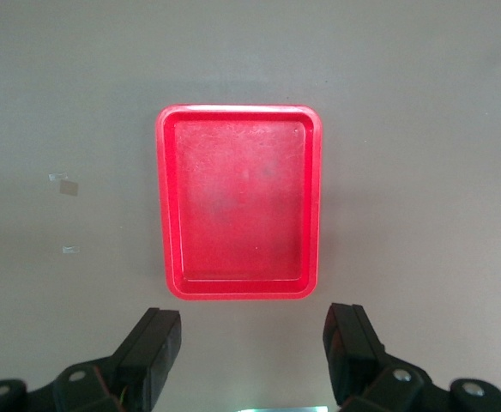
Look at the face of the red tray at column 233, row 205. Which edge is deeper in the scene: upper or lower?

the lower edge

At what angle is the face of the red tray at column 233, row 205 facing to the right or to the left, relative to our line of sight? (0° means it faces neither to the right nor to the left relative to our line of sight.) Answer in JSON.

{"direction": "left", "degrees": 6}

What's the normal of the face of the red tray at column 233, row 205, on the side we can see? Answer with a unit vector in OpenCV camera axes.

[-0.05, 0.21, -0.98]

